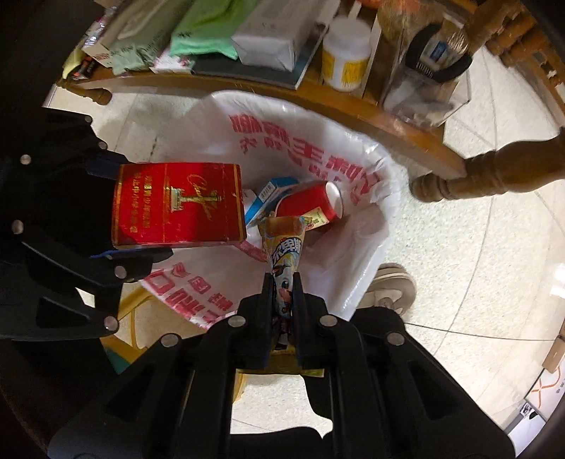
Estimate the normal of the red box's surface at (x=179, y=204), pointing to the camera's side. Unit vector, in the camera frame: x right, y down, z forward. [0.39, -0.24, -0.89]
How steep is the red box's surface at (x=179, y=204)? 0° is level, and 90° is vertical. 34°
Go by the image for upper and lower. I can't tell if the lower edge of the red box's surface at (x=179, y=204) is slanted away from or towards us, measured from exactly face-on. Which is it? towards us
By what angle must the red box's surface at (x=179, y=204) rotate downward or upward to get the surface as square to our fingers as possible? turn it 30° downward
